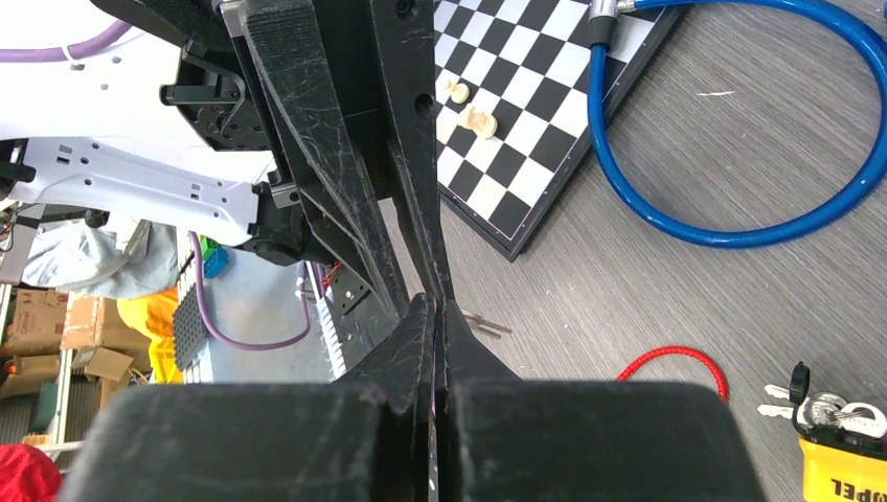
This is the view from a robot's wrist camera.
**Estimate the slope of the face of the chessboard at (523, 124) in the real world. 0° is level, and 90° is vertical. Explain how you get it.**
Normal (right, down, forward): x=-0.67, y=-0.19, z=-0.72
Up: x=-0.67, y=-0.19, z=-0.72
Result: 1 degree

